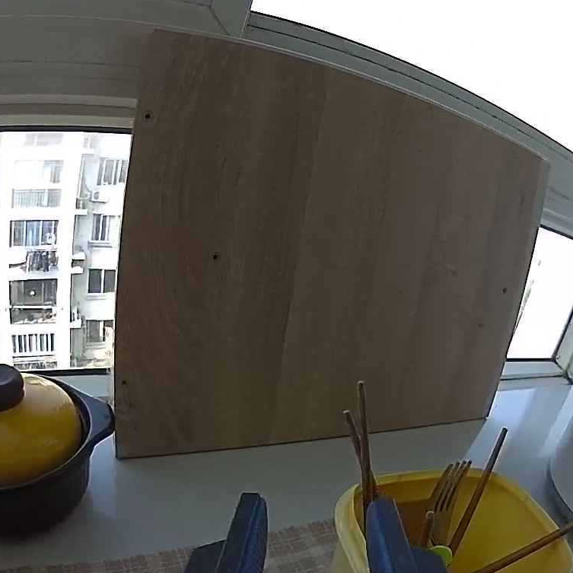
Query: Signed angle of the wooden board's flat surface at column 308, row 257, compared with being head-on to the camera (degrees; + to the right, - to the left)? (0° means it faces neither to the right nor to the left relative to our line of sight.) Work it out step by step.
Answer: Normal (right, down, forward): x=0.42, y=0.22, z=-0.88
Result: 28
